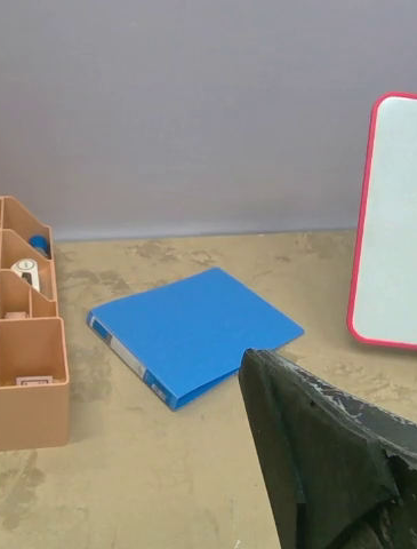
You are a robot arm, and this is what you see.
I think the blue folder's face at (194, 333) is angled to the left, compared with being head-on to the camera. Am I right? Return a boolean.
False
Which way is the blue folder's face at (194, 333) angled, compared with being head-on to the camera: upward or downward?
Up
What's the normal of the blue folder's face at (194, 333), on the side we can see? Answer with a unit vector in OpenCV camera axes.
[0.23, -0.82, -0.53]
